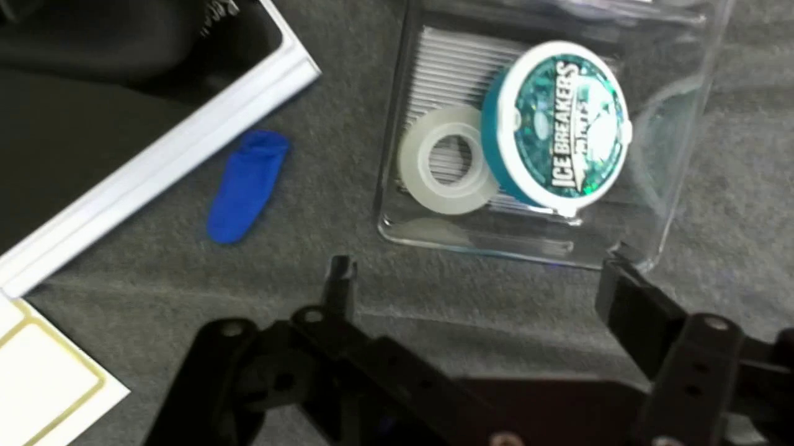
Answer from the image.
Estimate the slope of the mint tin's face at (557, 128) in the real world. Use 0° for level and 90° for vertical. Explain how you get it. Normal (right, down, forward): x=0.31, y=0.00, z=-0.95
Up: x=0.07, y=0.18, z=-0.98
Result: 18 degrees.
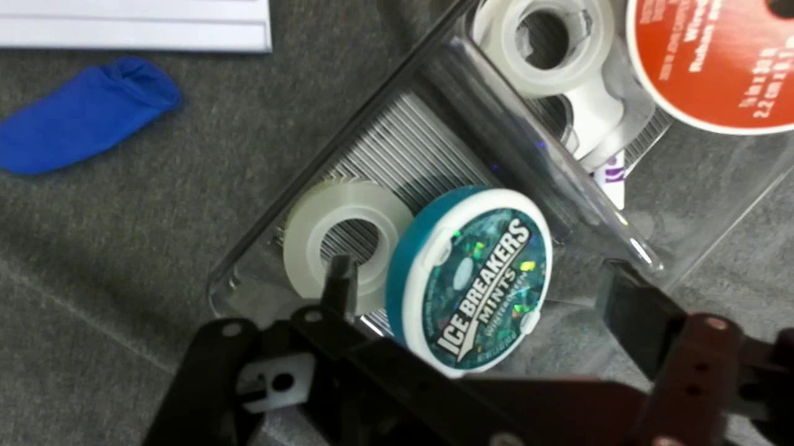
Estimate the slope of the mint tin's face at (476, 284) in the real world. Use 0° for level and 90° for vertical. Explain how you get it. Normal (right, down, forward): x=0.47, y=0.19, z=-0.86
Up: x=0.21, y=0.21, z=-0.96
Result: 16 degrees.
